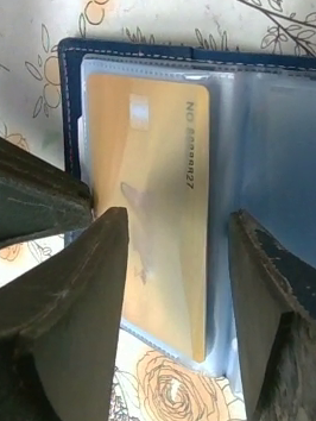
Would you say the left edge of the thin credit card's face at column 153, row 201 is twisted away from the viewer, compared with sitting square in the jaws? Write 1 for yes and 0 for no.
1
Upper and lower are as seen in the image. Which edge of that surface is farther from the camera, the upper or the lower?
lower
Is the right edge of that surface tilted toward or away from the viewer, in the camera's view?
toward
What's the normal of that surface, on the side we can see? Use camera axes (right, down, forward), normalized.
x=-0.67, y=0.25, z=-0.70
